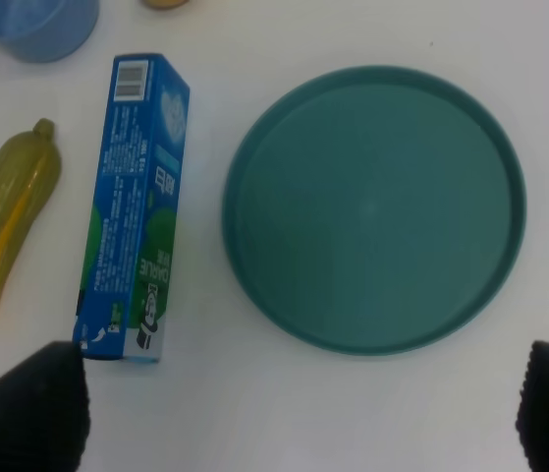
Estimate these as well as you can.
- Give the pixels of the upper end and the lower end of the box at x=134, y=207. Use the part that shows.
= x=149, y=52 and x=118, y=360
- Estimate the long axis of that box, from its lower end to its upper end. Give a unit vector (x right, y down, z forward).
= [0.05, -0.97, 0.22]
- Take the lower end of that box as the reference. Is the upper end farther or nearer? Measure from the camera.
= Farther.
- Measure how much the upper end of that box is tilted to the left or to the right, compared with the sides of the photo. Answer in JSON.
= {"direction": "right", "degrees": 6}
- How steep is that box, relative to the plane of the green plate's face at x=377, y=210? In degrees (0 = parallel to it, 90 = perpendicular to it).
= 1°.
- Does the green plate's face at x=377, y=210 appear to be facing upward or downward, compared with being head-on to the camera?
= Up.
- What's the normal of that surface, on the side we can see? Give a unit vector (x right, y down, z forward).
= [-0.26, -0.24, -0.94]
